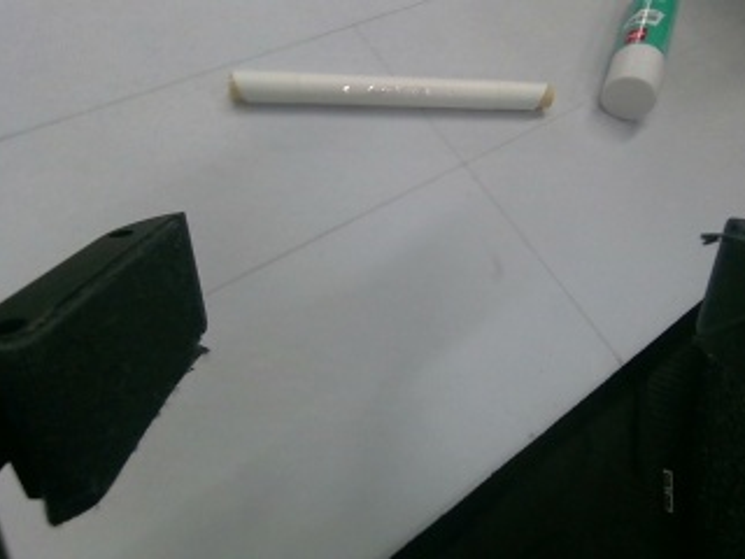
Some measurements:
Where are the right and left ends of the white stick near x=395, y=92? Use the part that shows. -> x=553, y=97 and x=232, y=87
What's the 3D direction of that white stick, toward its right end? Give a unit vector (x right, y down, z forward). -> (0.99, -0.05, 0.14)
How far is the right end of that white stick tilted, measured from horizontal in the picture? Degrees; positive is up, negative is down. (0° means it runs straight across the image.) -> -2
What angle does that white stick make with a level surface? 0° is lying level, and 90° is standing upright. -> 0 deg
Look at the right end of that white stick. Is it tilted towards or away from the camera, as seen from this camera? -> Away
